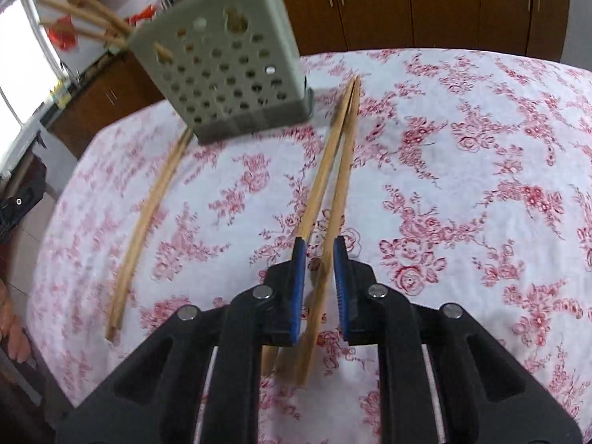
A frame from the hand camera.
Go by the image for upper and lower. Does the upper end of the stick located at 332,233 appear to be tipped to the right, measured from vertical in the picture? yes
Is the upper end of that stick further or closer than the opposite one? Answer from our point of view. further
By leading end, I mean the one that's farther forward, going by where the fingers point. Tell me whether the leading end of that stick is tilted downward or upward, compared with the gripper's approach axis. up
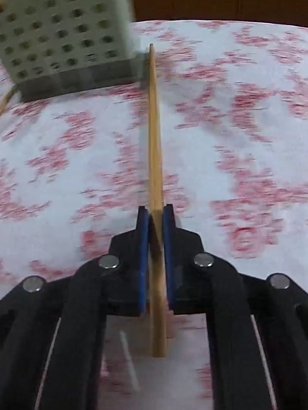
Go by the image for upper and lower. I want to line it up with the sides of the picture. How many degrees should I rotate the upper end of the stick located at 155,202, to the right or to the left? turn it 2° right
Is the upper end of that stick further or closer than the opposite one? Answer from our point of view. further
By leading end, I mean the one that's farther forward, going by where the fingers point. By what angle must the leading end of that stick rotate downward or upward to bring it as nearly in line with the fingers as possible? turn it 37° down
